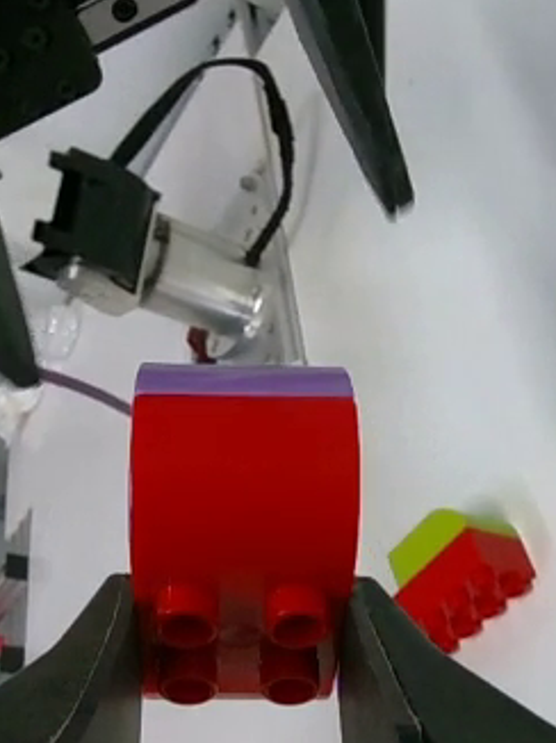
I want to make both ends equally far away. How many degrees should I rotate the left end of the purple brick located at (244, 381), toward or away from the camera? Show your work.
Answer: Ends: left (135, 378); right (352, 384)
Axis, right to left (right, down, forward): [-1.00, -0.03, -0.04]
Result: 0°
